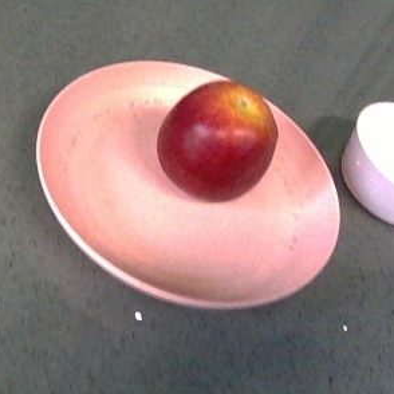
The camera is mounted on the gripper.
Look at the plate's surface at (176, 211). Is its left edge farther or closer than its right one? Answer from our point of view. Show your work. Normal (right, down, forward): [0.33, -0.63, -0.70]
Result: Closer.
